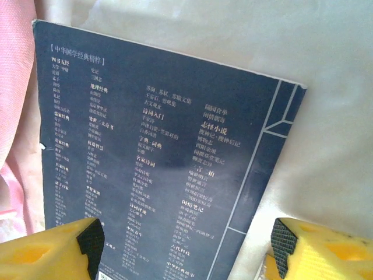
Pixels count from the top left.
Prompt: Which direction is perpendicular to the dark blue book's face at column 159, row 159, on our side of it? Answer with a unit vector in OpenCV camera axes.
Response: (-0.40, 0.27, -0.88)

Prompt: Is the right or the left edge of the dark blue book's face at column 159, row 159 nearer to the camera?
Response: the right edge

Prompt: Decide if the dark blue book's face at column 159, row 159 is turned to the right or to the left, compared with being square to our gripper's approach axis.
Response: to the left

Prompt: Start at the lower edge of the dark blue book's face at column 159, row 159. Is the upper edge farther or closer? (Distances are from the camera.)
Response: closer

